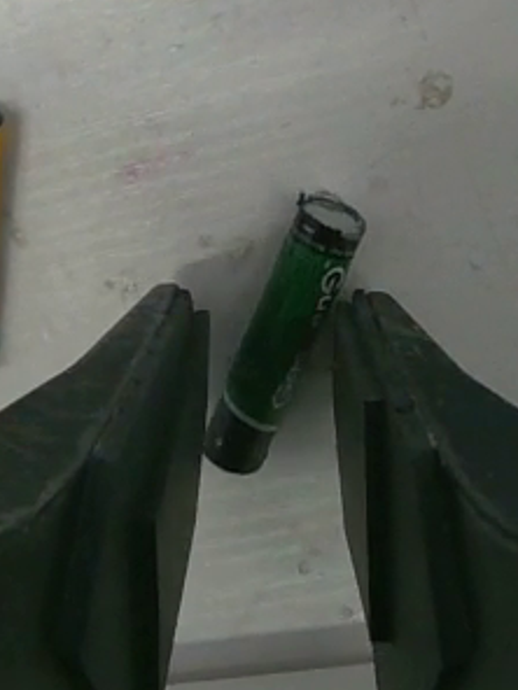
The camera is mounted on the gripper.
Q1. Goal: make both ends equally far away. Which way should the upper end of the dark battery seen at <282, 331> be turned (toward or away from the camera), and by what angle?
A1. turn it away from the camera by 27 degrees

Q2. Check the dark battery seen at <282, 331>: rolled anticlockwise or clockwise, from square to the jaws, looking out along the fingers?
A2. clockwise

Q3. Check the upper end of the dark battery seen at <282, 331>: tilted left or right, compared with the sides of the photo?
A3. right

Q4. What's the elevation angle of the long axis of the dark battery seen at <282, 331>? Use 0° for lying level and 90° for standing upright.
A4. 0 degrees

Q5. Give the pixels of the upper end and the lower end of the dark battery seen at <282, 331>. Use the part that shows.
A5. <341, 198> and <221, 467>

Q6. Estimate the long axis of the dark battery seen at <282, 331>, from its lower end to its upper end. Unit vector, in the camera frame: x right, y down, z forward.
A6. x=0.36, y=-0.81, z=-0.46

